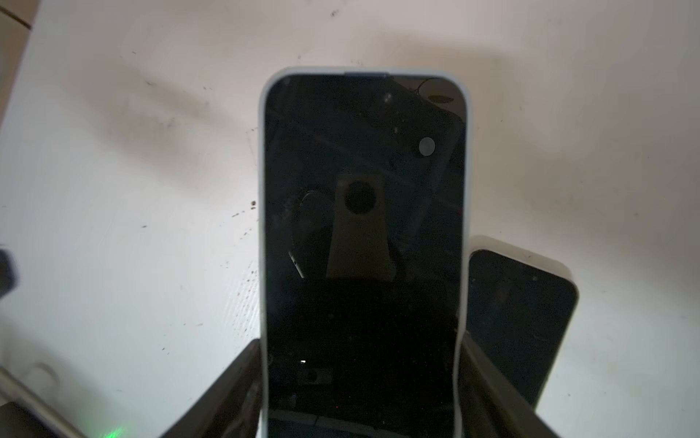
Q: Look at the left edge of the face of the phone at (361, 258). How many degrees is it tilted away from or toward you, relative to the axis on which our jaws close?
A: 0°.
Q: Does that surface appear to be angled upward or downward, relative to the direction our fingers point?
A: Up.
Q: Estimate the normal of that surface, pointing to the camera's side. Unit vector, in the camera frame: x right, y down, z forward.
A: x=-0.02, y=0.06, z=-1.00
